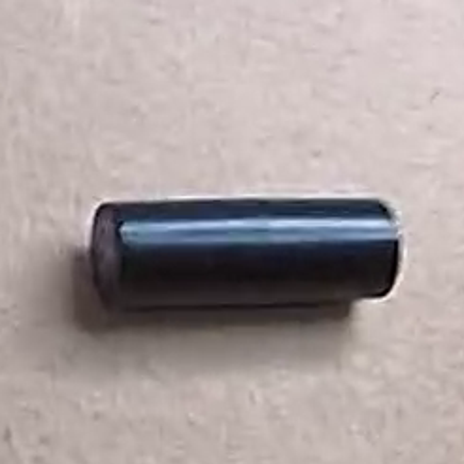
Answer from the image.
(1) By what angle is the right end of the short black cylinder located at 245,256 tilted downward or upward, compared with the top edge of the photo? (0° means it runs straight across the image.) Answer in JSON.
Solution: {"direction": "none", "degrees": 0}
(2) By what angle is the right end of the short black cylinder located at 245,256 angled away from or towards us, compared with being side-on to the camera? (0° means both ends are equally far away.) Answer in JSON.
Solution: {"direction": "away", "degrees": 25}
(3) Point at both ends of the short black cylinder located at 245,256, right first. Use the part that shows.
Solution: 399,257 and 90,256
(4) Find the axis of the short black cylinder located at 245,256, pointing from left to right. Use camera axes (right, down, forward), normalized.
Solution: (0.91, 0.00, 0.41)
